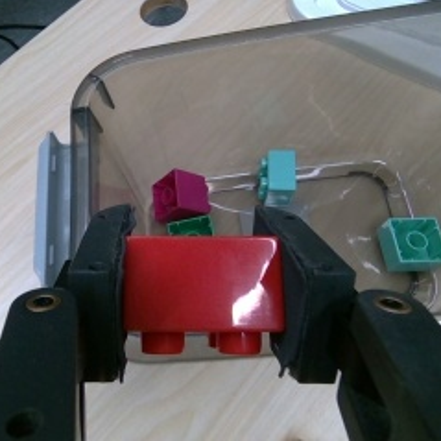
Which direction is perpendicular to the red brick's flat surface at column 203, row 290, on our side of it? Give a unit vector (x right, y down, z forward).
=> [0.14, -0.30, -0.94]
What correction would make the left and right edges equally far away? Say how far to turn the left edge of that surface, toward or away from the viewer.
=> turn it away from the viewer by 6 degrees
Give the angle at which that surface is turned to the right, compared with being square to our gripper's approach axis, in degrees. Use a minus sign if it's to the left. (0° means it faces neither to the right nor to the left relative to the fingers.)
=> 0
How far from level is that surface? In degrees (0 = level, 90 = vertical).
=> 10 degrees
